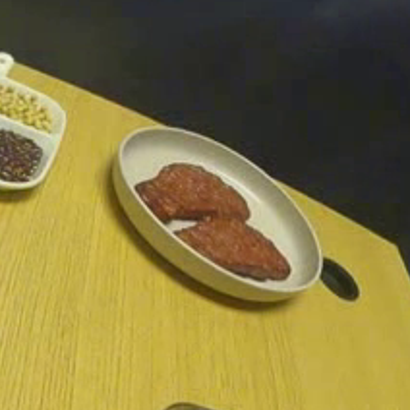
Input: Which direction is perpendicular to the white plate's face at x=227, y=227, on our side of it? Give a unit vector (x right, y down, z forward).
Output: (0.59, -0.67, -0.45)
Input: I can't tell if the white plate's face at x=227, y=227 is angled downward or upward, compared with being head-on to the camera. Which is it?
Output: Upward
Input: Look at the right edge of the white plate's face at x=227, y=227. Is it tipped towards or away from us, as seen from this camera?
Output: Away from us
